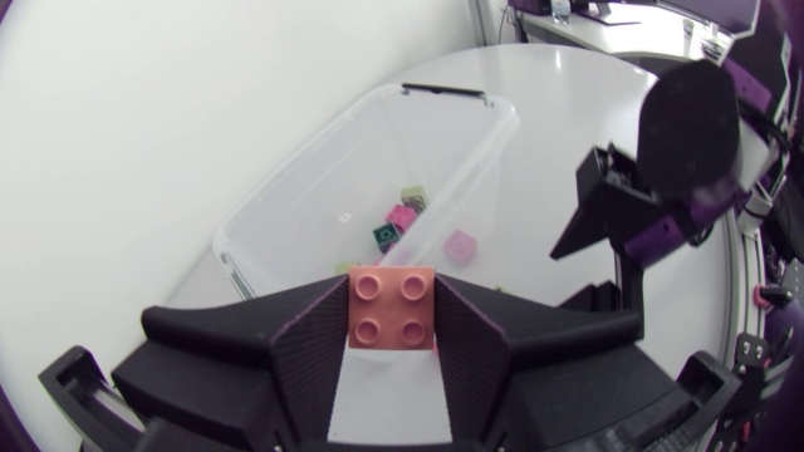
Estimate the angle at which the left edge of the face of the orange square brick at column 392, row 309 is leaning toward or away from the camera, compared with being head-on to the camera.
3 deg away
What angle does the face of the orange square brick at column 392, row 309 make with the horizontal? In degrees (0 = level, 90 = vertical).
29 deg
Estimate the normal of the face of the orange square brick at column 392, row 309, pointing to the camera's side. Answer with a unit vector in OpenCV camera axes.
x=-0.02, y=-0.21, z=-0.98
